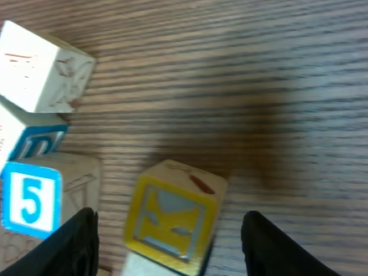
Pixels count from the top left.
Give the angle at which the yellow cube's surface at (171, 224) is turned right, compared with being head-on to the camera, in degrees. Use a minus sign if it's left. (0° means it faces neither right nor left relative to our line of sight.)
-15
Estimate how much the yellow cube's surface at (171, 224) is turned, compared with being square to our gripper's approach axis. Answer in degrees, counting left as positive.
15
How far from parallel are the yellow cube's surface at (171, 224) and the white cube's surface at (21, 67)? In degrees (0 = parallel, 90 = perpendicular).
7°.
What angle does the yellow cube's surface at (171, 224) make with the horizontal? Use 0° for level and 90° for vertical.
7°.
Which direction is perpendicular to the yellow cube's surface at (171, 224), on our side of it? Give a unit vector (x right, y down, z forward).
[-0.21, -0.03, -0.98]
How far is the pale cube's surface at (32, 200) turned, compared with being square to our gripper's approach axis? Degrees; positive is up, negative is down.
22
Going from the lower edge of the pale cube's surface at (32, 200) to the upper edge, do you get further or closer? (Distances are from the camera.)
Closer.
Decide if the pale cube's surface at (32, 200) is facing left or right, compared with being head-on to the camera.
Left.
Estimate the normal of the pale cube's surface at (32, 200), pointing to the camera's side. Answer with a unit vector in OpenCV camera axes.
[-0.24, 0.09, -0.97]
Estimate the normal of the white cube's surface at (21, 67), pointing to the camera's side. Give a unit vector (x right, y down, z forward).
[-0.24, 0.09, -0.97]
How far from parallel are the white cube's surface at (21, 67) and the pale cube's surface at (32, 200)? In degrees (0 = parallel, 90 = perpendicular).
0°.
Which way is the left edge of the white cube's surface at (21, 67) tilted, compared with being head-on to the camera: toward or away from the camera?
Away.
